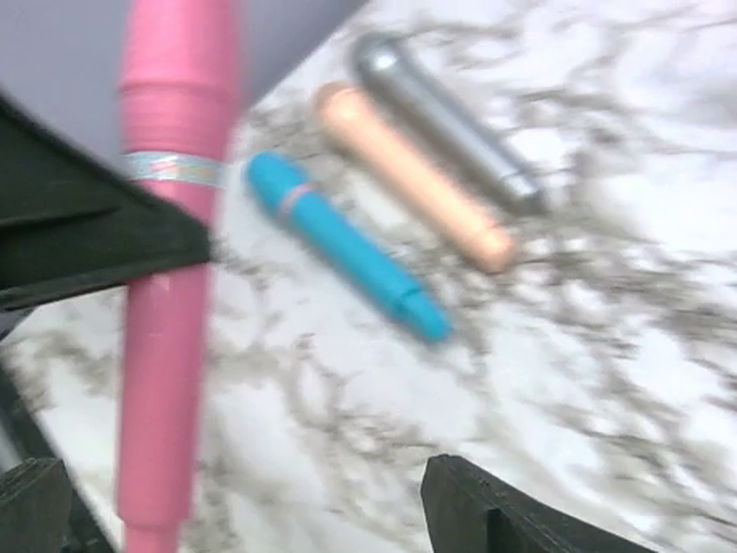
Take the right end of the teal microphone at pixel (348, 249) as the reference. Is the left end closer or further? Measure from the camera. Further
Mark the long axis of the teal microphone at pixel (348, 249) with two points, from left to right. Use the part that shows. (250, 160) and (445, 337)
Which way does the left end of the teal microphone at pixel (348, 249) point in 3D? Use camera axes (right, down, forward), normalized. [-0.64, -0.59, 0.49]
